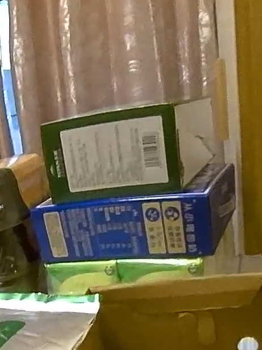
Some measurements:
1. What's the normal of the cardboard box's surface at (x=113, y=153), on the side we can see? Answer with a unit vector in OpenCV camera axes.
[-0.34, 0.23, -0.91]
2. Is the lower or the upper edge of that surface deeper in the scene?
The lower edge.
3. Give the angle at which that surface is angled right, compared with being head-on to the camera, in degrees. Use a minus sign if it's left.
-22
